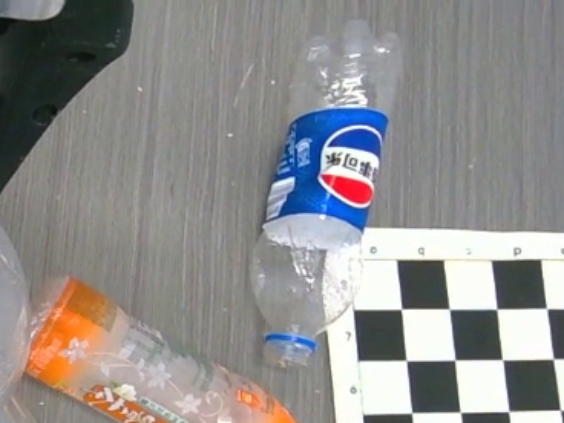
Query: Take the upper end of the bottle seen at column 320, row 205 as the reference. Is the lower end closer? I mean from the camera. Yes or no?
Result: yes
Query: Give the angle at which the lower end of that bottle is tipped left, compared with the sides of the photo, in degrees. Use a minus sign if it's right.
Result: 12
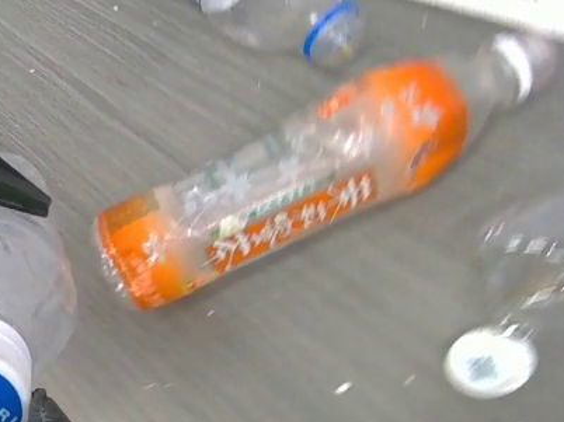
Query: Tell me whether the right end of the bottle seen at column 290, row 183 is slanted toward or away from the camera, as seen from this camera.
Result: away from the camera
